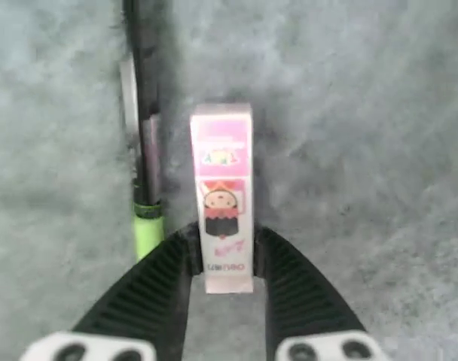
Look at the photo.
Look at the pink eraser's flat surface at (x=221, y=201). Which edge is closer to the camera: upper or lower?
upper
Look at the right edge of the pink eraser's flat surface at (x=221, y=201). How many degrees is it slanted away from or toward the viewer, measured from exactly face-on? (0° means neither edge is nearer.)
7 deg toward
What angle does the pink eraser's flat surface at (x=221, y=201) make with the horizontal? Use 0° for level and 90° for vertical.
6 deg
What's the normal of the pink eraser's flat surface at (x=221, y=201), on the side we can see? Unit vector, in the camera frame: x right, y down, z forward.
x=-0.08, y=0.53, z=-0.85
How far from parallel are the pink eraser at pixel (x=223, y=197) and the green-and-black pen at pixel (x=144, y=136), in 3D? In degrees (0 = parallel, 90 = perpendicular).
9 deg
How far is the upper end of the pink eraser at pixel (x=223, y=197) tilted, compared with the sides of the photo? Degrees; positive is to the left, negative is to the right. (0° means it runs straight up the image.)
4
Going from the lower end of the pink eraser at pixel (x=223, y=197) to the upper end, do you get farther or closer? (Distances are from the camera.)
closer
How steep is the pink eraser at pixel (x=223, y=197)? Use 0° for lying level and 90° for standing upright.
6 deg
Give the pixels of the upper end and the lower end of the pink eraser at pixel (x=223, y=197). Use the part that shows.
(x=217, y=103) and (x=229, y=294)
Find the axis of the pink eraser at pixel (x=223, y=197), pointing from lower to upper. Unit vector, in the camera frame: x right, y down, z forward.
x=-0.04, y=-0.85, z=-0.53
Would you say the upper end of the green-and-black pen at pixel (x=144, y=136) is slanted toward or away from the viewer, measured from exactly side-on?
toward
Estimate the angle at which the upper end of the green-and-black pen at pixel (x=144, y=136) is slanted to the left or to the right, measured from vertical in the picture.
3 deg left
